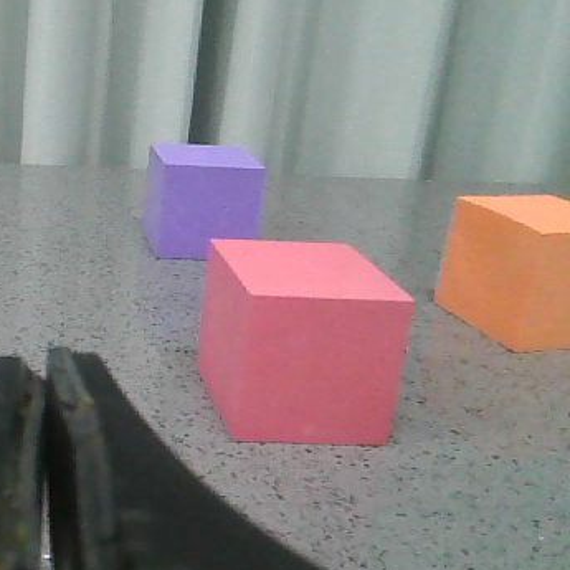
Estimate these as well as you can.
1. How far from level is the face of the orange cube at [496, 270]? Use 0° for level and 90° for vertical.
88 degrees
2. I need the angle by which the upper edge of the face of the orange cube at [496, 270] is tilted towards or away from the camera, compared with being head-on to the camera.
7 degrees towards the camera
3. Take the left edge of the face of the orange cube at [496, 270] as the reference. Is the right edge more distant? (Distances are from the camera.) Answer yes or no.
No
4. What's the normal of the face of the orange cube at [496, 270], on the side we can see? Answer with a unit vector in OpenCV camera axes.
x=-0.86, y=0.09, z=-0.50
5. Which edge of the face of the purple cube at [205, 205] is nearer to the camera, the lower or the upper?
The upper edge
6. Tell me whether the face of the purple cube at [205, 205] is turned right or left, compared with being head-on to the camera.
Right
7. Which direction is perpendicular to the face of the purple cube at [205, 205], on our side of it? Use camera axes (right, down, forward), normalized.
x=0.29, y=0.41, z=-0.86
